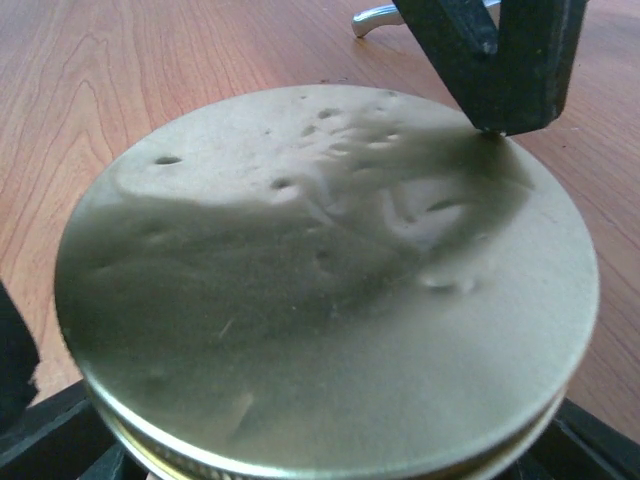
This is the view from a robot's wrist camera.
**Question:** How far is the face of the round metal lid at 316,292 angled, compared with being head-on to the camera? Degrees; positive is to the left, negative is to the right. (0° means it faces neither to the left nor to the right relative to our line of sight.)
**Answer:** 3

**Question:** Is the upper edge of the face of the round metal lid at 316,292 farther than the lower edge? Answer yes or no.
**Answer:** yes

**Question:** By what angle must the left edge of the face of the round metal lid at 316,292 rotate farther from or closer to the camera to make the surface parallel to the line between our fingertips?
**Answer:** turn it closer to the camera by 2°

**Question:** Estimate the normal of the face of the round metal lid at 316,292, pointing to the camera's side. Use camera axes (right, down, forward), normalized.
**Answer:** (-0.04, -0.64, -0.77)

